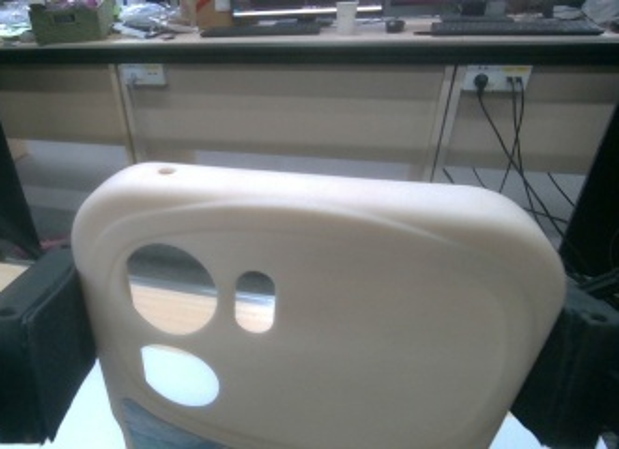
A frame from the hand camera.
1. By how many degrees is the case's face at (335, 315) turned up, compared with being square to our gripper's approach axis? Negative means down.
-4
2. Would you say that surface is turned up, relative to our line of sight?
no
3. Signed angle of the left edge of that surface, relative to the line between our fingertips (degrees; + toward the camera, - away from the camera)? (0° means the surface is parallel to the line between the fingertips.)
-13
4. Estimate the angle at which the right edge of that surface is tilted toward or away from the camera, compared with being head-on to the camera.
1° toward the camera
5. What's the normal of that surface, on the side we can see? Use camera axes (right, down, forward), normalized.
(-0.05, 0.37, -0.93)
